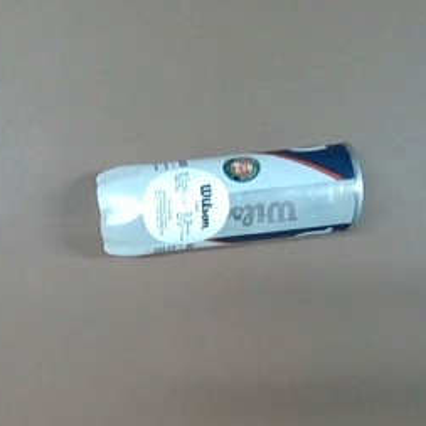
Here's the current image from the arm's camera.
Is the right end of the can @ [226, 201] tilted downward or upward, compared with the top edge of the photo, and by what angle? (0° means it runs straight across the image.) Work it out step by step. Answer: Ends: right [362, 180]; left [99, 220]
Result: Up by 9 degrees
